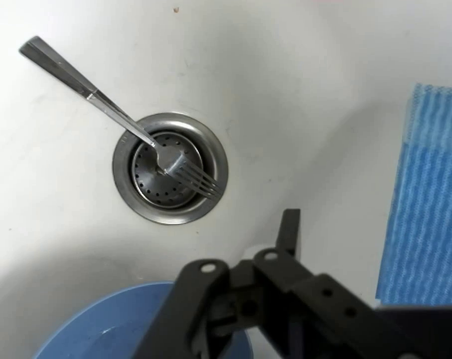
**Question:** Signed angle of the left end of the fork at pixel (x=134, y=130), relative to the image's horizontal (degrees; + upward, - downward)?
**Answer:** 40

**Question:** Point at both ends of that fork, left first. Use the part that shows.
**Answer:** (x=28, y=40) and (x=217, y=199)

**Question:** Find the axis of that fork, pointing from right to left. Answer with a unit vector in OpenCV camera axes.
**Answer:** (-0.69, -0.63, -0.36)

